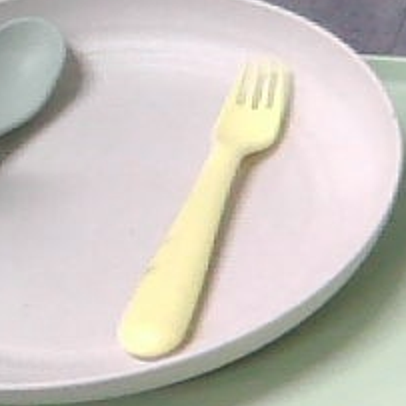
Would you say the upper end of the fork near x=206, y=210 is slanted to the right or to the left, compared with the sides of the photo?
Right.
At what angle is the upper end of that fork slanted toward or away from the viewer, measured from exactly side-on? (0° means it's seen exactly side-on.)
50 degrees away.
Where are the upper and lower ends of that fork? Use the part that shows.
x=273, y=60 and x=140, y=357
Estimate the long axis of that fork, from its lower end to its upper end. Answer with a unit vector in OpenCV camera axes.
x=0.28, y=-0.59, z=0.75
